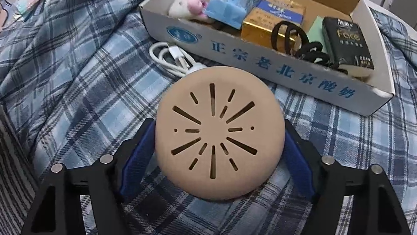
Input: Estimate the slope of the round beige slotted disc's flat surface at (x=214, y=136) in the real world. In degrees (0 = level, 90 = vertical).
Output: 13 deg.
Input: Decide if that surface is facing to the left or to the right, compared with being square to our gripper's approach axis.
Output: To the left.
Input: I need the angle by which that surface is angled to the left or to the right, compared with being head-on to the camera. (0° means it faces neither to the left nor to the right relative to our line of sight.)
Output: To the left by 6 deg.
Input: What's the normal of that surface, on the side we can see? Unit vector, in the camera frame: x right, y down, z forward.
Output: x=-0.14, y=-0.22, z=-0.97
